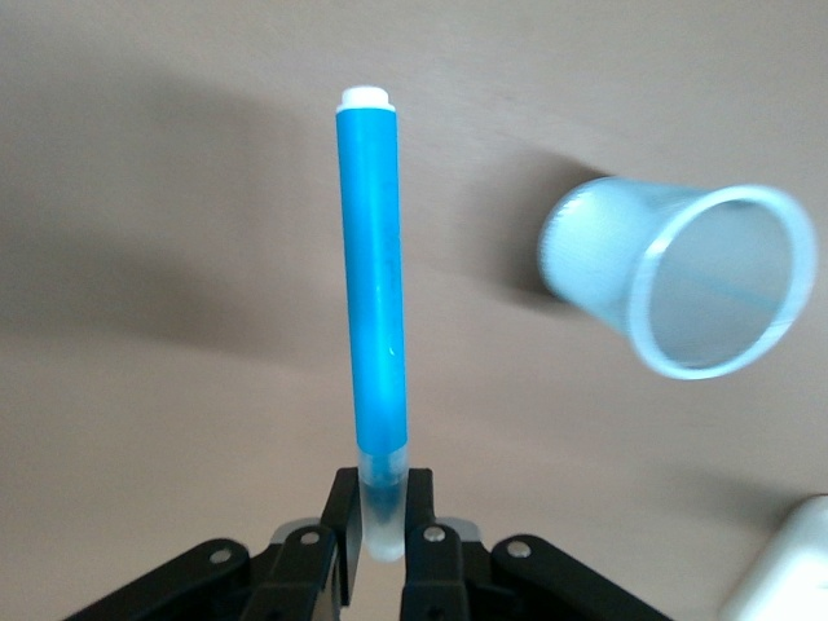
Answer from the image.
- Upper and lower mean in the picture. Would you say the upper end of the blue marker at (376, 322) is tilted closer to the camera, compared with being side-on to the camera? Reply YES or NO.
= YES
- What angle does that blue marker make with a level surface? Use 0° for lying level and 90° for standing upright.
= 6 deg
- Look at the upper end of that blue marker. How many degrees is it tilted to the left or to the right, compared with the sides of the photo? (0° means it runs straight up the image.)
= left by 3 deg
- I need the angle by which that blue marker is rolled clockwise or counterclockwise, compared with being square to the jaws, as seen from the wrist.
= CCW by 1 deg
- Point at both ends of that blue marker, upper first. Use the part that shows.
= (365, 87) and (388, 561)
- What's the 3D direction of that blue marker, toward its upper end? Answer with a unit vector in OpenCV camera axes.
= (-0.03, -0.96, -0.26)
